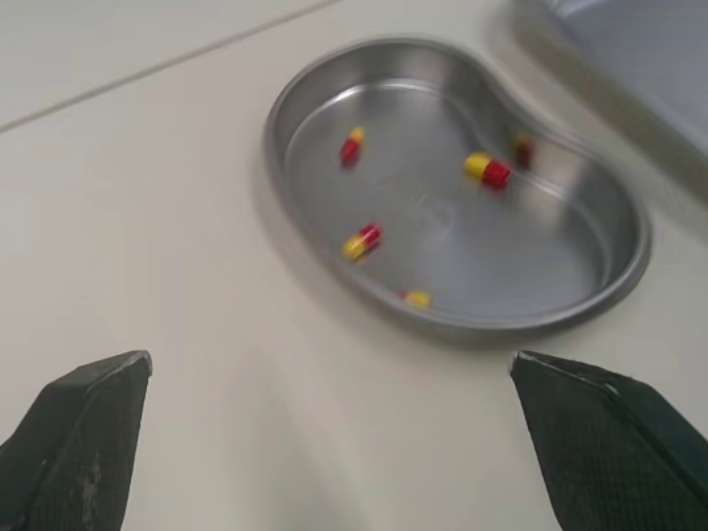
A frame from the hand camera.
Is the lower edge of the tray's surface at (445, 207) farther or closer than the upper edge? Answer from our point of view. Closer
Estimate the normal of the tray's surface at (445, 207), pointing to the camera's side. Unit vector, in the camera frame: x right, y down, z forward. x=-0.01, y=-0.58, z=-0.82
